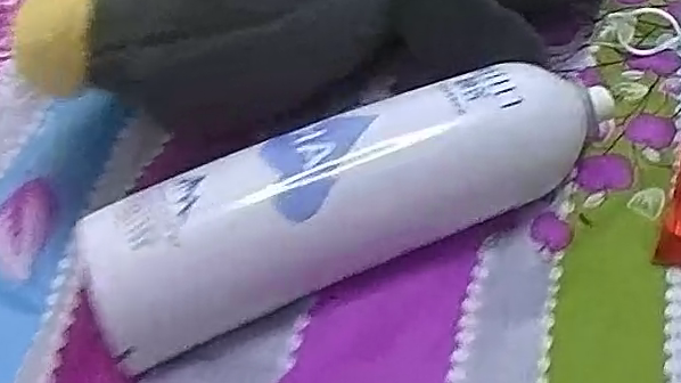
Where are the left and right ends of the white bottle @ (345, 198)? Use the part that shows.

(95, 316) and (610, 95)

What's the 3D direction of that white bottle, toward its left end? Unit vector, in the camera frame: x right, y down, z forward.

[-0.92, 0.35, -0.20]

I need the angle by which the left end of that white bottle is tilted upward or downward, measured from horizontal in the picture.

downward by 23°

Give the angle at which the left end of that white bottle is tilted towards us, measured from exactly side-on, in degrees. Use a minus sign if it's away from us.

13

